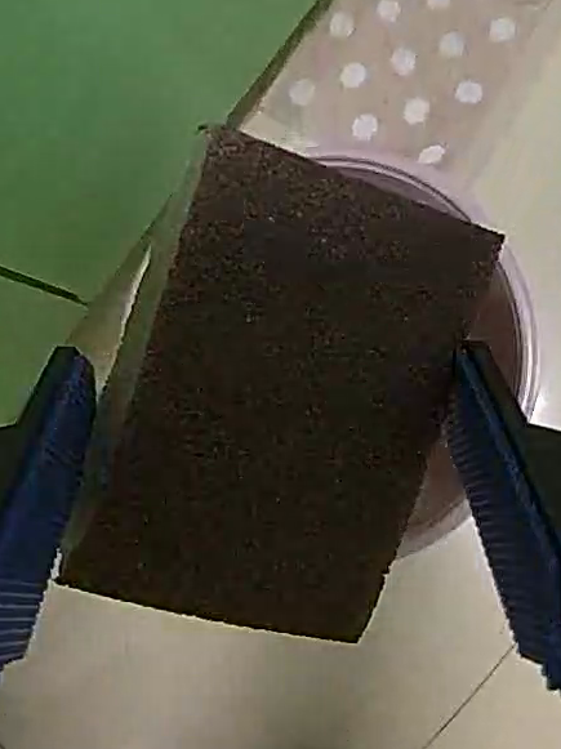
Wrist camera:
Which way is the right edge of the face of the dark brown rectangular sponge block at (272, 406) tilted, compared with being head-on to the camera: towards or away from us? away
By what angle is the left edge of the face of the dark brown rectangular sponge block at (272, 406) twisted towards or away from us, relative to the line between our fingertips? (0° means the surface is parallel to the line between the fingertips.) towards by 13 degrees
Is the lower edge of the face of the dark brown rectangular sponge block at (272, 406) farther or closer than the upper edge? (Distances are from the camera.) farther
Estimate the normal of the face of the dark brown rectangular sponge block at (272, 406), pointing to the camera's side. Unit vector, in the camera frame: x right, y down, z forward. x=0.25, y=0.20, z=-0.95
